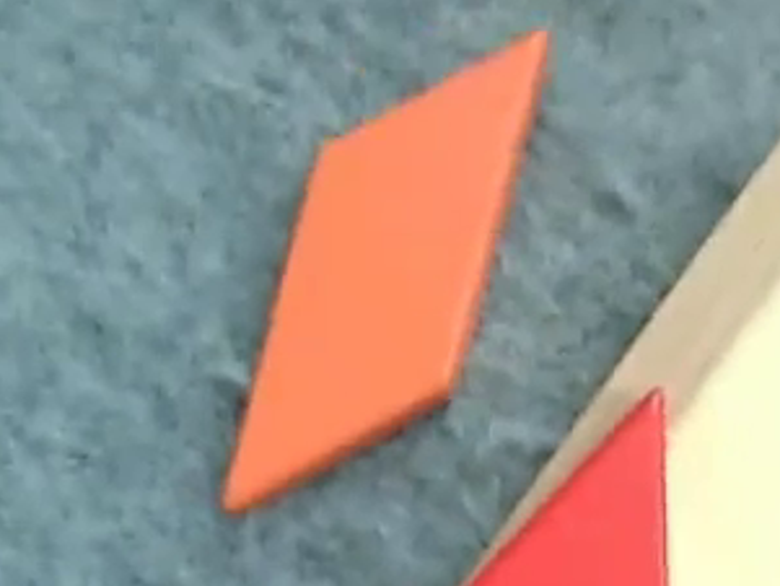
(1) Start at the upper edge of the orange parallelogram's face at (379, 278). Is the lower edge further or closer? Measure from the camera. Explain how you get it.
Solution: Normal (right, down, forward): [-0.16, -0.21, -0.97]
Result: closer
